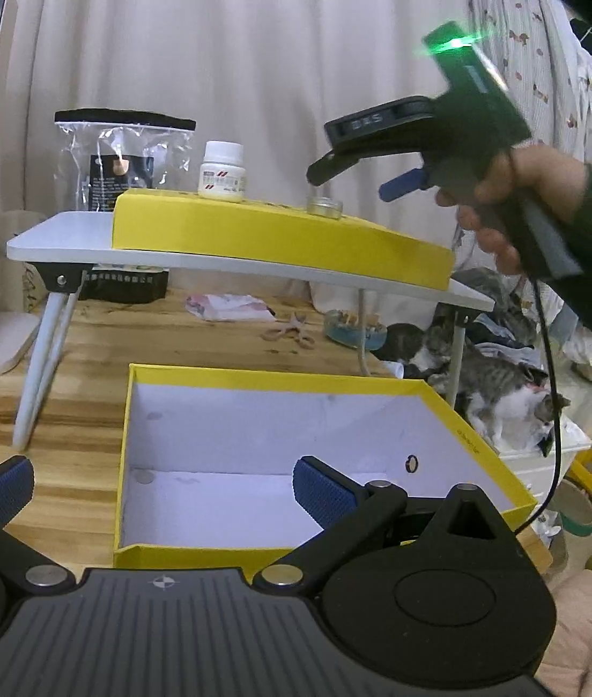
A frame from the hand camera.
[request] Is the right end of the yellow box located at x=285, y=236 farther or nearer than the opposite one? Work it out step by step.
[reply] Ends: right x=451, y=273; left x=113, y=217
Axis, left to right (right, down, forward): (0.91, 0.07, 0.40)
Result: Farther.
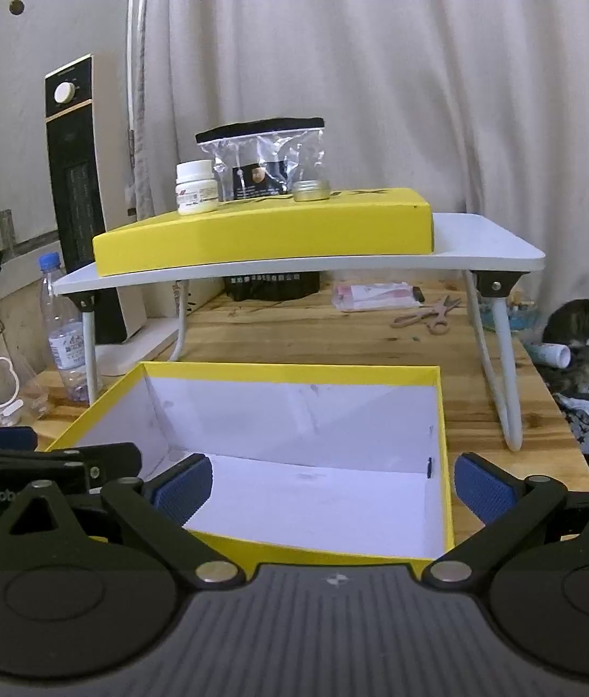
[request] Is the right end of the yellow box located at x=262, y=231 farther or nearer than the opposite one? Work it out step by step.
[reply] Ends: right x=432, y=224; left x=94, y=255
Axis, left to right (right, down, forward): (0.97, 0.00, -0.26)
Result: Nearer.
